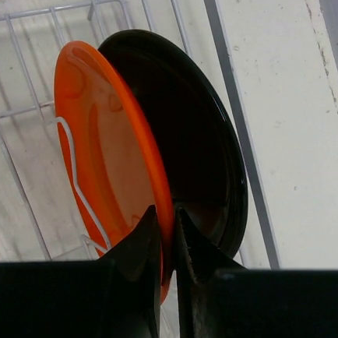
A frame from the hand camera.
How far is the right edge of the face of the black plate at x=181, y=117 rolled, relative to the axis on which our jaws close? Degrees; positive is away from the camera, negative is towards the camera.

-45

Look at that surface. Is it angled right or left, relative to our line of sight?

Left.

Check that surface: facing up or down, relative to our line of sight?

Down.

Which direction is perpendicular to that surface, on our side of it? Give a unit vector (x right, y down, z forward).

x=-0.71, y=0.32, z=-0.63

